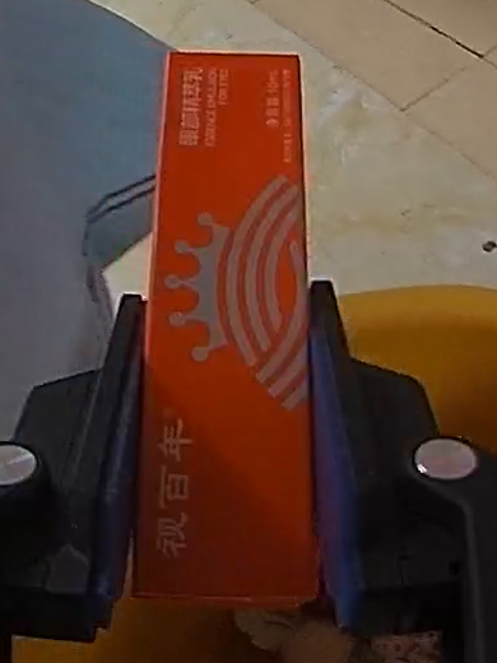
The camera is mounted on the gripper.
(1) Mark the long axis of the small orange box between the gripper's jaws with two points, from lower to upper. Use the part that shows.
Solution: (x=223, y=606) and (x=230, y=52)
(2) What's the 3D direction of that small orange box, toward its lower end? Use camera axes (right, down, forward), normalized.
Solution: (0.00, 0.94, -0.34)
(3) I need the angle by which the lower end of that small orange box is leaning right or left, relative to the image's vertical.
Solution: Left by 1 deg.
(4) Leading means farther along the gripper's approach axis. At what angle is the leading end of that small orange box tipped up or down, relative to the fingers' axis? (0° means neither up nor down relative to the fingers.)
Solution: Up by 40 deg.
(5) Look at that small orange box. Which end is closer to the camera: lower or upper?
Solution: Lower.
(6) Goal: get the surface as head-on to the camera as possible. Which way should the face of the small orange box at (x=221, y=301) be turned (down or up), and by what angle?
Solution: Turn it down by 22 deg.
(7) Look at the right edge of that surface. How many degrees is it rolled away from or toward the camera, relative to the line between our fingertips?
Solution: Toward by 1 deg.
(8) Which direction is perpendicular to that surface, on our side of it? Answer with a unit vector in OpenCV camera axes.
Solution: (0.02, -0.34, -0.94)
